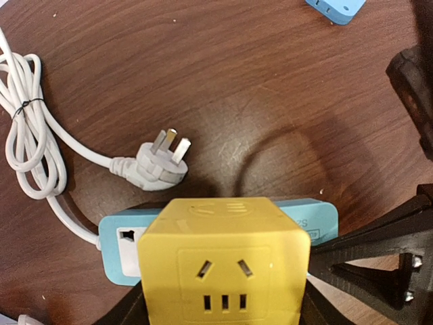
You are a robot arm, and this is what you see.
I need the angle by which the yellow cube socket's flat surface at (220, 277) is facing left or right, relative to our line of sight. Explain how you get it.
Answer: Normal (right, down, forward): x=0.02, y=-0.03, z=-1.00
Result: 2° right
